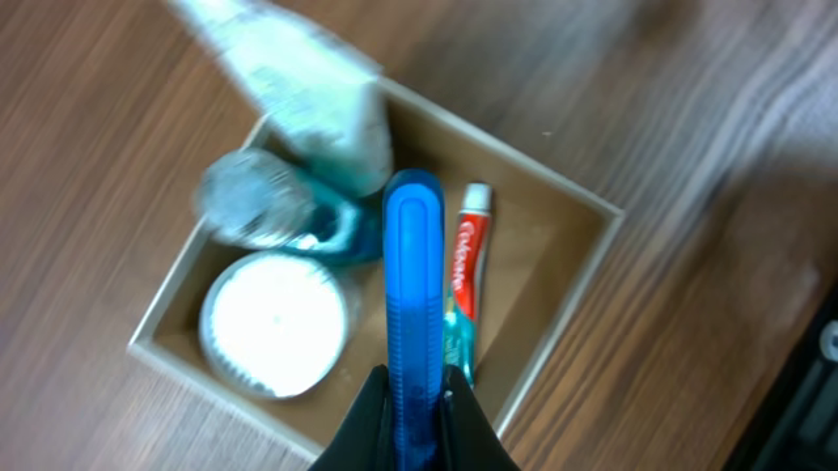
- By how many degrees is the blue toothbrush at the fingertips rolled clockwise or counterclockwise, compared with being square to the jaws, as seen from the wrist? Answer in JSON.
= {"direction": "counterclockwise", "degrees": 1}
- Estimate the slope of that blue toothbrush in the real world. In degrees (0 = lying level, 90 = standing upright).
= 17°
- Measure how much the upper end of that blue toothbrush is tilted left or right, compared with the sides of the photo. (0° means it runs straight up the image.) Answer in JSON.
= {"direction": "left", "degrees": 1}
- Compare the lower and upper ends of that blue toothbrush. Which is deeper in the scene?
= lower
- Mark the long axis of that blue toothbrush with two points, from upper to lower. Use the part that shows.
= <412, 170> and <416, 470>
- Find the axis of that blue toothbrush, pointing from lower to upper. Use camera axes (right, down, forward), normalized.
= [-0.01, -0.97, -0.24]
